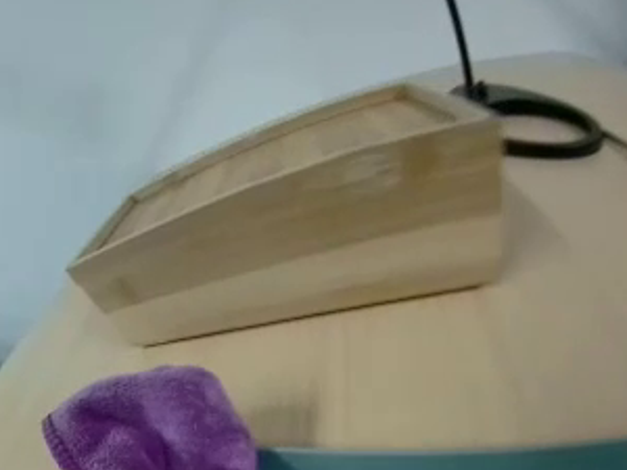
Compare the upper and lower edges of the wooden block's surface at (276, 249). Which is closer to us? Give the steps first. Normal (right, down, forward): [0.08, 0.43, -0.90]
Result: the upper edge
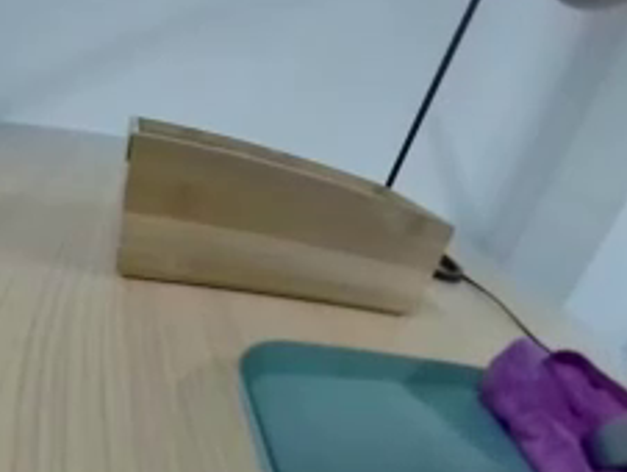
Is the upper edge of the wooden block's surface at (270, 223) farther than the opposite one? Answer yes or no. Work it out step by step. Normal (right, down, forward): [0.42, 0.31, -0.85]
Result: no
